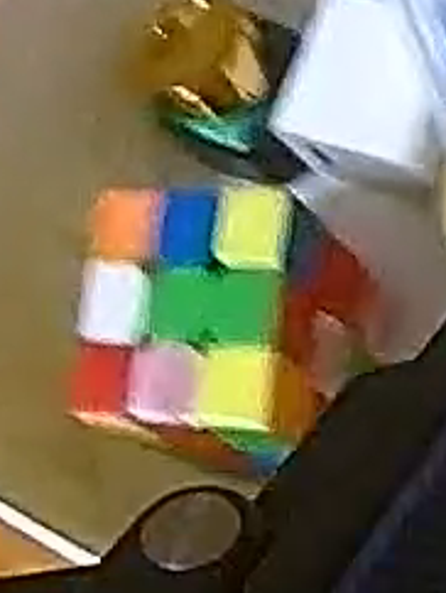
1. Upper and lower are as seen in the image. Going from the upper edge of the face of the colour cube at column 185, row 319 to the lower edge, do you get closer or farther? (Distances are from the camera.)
Closer
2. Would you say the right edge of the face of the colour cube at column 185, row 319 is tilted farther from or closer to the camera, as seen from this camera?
Closer to the camera
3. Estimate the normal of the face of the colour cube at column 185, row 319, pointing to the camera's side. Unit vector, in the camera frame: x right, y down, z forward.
[-0.49, -0.34, -0.80]
